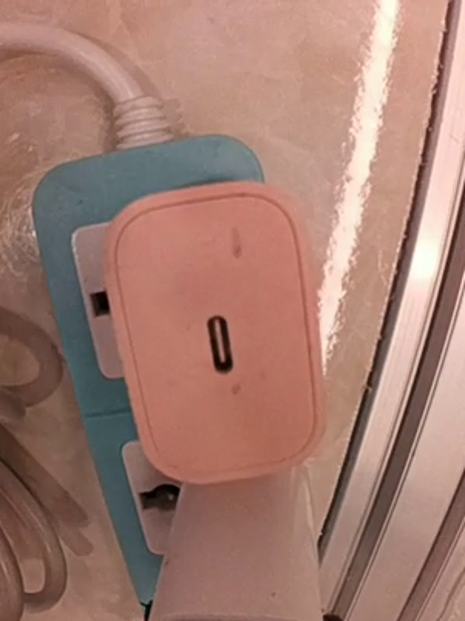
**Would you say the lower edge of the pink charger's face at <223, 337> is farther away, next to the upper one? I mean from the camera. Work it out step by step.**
Normal (right, down, forward): [0.03, 0.14, -0.99]
Result: yes

